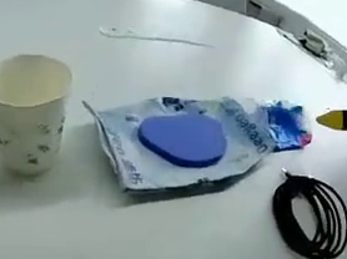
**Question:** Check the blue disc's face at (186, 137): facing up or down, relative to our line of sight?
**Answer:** Up

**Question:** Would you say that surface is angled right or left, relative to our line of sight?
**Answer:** Right

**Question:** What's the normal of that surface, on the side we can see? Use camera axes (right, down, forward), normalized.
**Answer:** (0.33, -0.75, -0.57)

